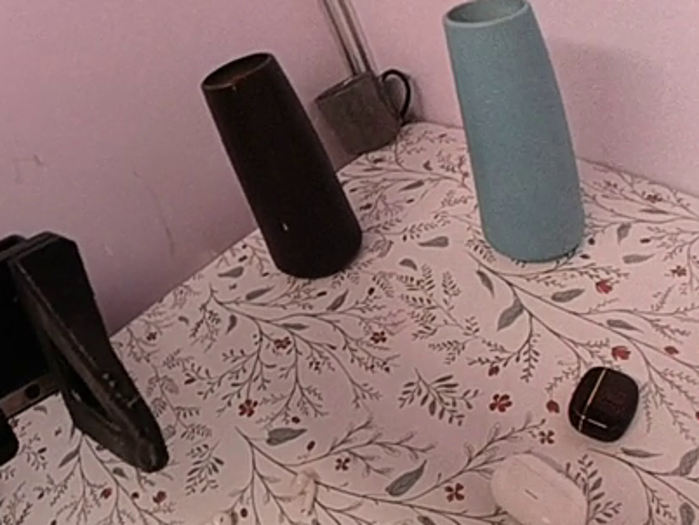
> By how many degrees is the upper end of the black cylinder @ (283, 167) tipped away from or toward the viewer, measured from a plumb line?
2 degrees away
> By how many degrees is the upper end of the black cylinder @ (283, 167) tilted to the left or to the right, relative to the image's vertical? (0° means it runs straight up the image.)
25 degrees left
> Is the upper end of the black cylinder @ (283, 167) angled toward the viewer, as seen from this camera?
yes
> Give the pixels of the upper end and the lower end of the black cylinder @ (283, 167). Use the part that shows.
(231, 61) and (329, 275)
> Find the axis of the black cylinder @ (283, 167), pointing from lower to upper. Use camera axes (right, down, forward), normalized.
[-0.29, -0.79, -0.54]
